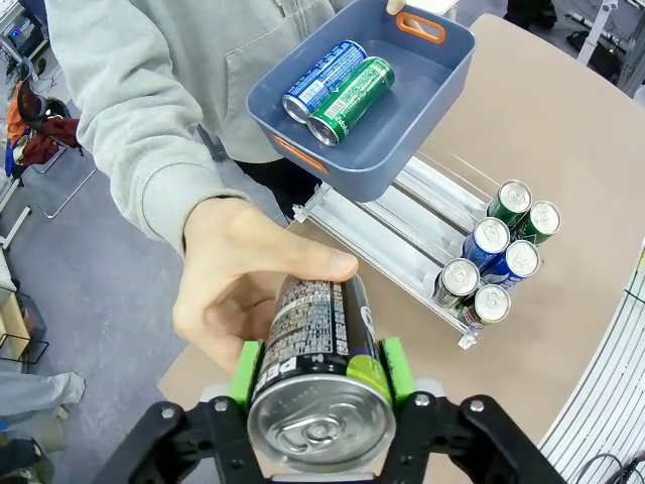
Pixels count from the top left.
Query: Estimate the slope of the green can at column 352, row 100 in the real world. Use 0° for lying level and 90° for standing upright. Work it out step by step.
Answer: Ends: upper column 387, row 62; lower column 318, row 139
Axis, lower to upper (right, down, forward): x=0.60, y=-0.78, z=0.18
Up: x=-0.15, y=-0.31, z=-0.94
Result: 1 degree
